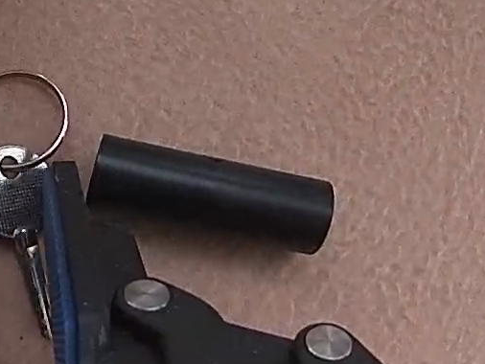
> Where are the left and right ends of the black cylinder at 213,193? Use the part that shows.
95,161 and 331,222
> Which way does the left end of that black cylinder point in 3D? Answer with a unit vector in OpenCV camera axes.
(-0.95, -0.26, -0.20)
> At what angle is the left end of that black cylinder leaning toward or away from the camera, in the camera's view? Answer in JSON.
{"direction": "toward", "degrees": 10}
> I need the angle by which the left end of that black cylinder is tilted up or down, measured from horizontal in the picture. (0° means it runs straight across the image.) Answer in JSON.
{"direction": "up", "degrees": 15}
